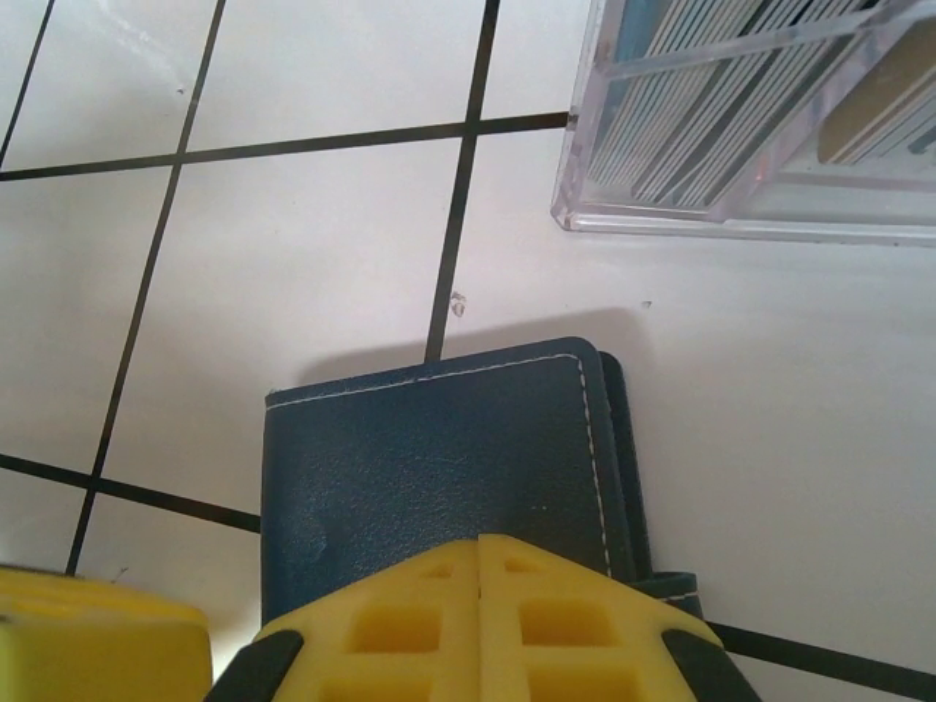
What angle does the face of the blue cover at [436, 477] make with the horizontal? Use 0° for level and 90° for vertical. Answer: 1 degree
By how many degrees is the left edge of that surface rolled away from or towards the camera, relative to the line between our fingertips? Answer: away from the camera by 22 degrees
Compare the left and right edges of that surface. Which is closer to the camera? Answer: the right edge
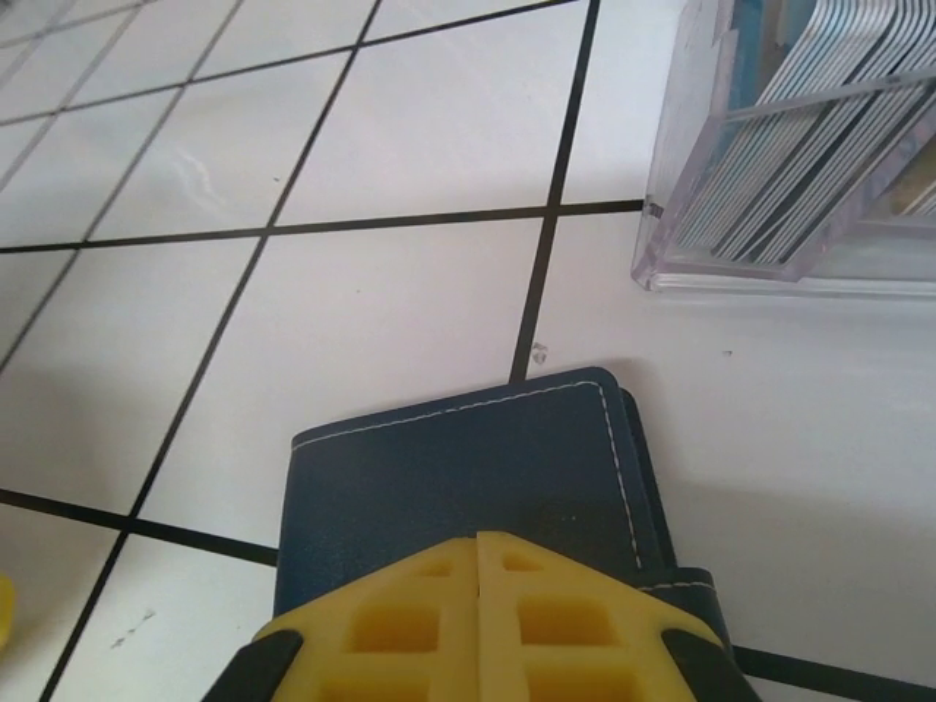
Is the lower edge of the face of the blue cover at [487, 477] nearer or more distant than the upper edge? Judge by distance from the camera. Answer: nearer
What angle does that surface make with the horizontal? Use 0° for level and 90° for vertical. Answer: 2 degrees
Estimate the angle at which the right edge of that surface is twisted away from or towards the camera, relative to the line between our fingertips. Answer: towards the camera by 20 degrees
